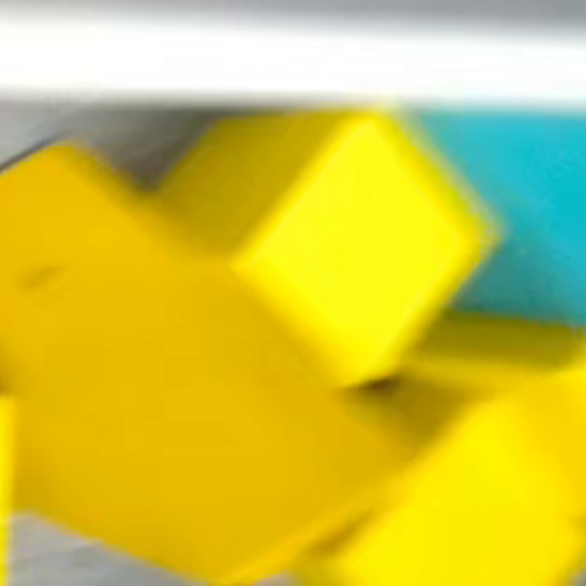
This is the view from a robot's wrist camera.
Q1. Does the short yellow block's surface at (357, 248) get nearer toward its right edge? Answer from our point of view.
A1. no

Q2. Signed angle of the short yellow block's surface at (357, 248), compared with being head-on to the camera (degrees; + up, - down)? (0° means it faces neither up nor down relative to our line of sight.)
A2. -6

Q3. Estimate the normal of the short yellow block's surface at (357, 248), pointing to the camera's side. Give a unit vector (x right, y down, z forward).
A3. x=0.68, y=0.10, z=-0.73

